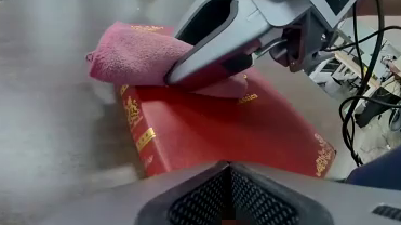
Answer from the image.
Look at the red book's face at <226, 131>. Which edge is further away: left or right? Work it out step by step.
Normal (right, down, forward): [0.26, -0.62, -0.74]
Result: Right.
